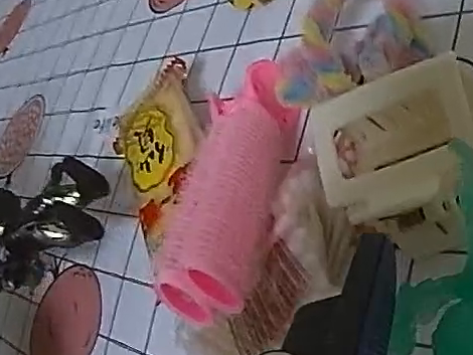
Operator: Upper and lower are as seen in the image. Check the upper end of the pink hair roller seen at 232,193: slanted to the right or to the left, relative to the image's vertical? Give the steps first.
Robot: Ends: upper 273,62; lower 197,325
Result: to the right
